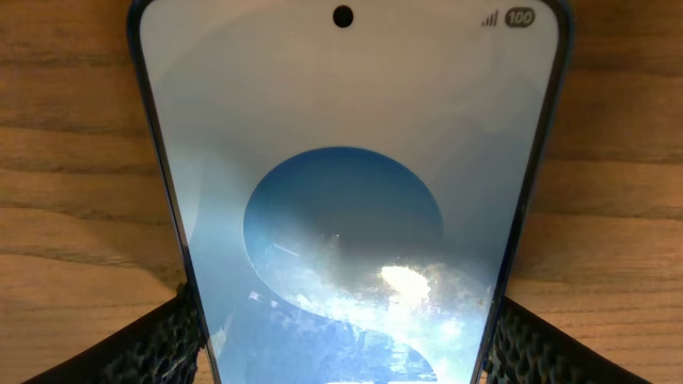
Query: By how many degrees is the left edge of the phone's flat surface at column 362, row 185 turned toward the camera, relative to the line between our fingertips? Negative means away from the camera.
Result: -2
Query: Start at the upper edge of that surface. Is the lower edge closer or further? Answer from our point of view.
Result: Further.
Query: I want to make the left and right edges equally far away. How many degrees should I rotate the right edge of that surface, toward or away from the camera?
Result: 0°.
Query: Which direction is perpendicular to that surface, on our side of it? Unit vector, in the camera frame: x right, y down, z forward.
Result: [-0.05, 0.40, -0.91]
